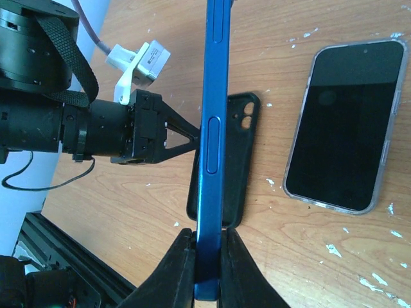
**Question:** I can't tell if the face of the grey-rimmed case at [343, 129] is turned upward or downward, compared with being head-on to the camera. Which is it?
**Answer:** Up

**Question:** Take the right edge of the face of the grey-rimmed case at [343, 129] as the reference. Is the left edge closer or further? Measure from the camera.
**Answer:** Further

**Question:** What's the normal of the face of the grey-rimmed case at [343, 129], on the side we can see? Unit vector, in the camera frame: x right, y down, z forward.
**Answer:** x=-0.62, y=-0.24, z=-0.75

